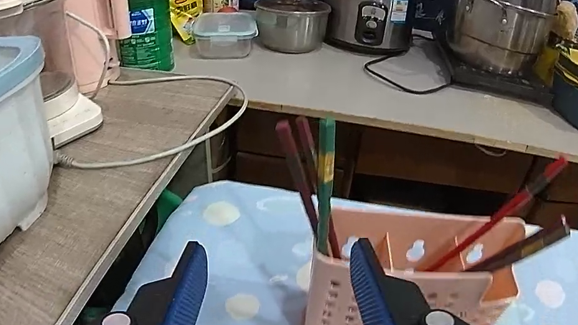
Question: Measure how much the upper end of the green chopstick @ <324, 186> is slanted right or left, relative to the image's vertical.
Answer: 2° right.

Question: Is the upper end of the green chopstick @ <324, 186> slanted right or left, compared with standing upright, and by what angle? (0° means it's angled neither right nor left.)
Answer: 4° left.

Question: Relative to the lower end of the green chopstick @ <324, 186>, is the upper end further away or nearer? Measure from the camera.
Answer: Nearer.

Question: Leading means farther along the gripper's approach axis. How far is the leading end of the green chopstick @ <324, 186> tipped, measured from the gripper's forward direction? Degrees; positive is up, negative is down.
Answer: -70

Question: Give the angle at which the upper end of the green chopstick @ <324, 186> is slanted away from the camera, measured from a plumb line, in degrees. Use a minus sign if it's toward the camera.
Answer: -3

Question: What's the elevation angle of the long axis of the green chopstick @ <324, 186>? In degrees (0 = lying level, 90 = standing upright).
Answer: 85°.

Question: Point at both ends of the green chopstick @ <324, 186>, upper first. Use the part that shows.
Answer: <327, 118> and <321, 254>

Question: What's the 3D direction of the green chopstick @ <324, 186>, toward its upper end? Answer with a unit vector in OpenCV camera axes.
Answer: (-0.03, -0.79, -0.61)

